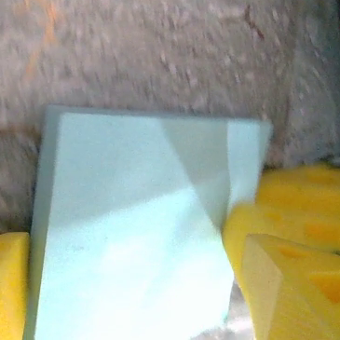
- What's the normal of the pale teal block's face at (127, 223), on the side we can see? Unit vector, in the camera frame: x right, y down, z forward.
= (0.61, 0.30, -0.73)
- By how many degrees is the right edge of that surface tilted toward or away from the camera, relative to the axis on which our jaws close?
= Away by 33°
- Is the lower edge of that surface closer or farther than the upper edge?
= Farther
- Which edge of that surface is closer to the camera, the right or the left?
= Left
